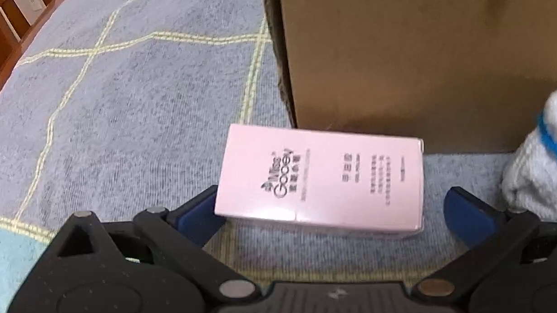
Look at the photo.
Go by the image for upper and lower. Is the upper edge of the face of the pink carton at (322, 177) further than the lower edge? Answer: yes
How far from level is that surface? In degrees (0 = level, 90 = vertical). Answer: 12°
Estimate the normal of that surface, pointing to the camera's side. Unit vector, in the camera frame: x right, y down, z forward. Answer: [-0.14, -0.31, -0.94]
